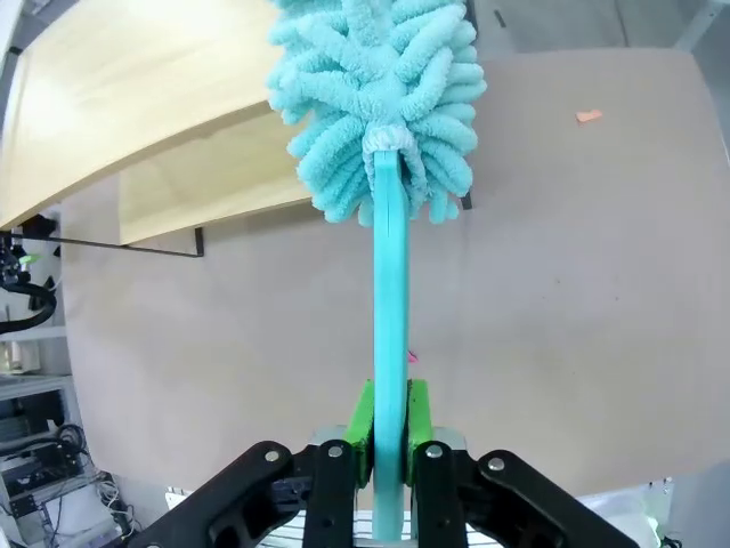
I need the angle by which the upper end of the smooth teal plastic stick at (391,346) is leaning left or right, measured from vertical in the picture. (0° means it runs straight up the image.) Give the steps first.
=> Ends: upper (390,152); lower (388,540)
Result: 0 deg
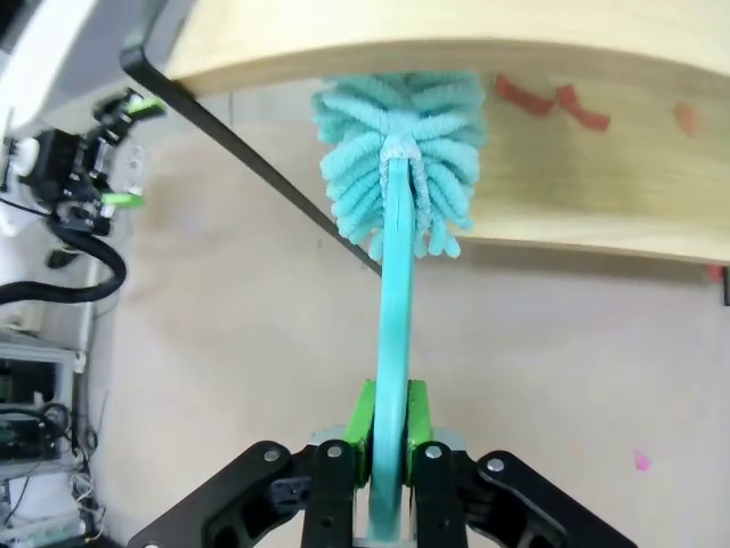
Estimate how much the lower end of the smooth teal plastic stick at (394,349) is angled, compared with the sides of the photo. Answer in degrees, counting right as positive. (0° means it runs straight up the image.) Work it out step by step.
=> Ends: lower (382,540); upper (401,159)
Result: -3
